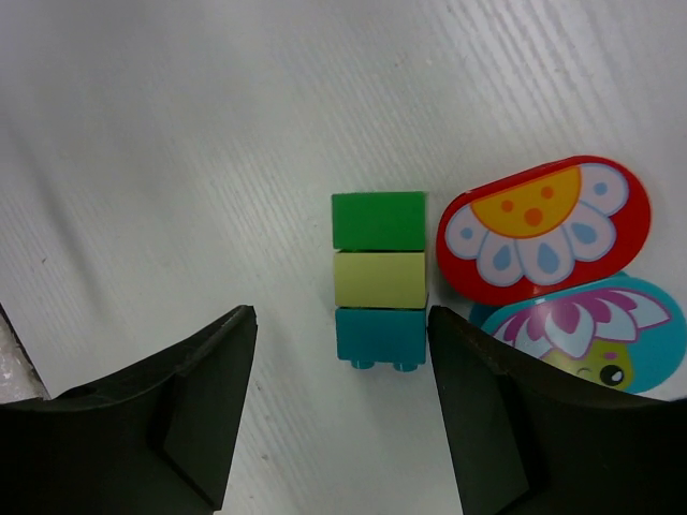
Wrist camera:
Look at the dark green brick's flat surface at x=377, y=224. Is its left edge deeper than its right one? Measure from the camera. yes
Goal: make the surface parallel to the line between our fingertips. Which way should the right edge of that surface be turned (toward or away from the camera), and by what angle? turn it 14 degrees away from the camera
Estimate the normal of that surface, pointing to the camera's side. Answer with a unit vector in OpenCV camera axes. x=-0.24, y=0.12, z=-0.96
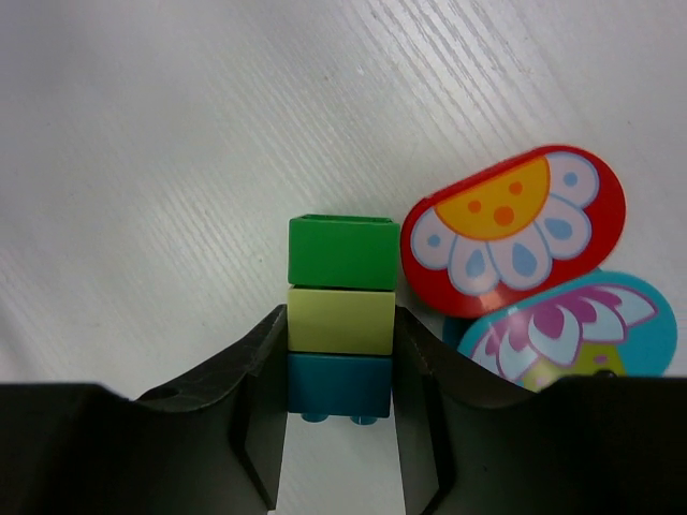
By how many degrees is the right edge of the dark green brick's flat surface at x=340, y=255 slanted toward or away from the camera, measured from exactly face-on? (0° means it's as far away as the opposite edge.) 5 degrees toward
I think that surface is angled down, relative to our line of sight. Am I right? yes
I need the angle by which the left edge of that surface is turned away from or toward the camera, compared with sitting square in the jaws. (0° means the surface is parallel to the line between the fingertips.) 4 degrees away
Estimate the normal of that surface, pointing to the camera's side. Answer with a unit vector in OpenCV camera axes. x=-0.07, y=0.17, z=-0.98
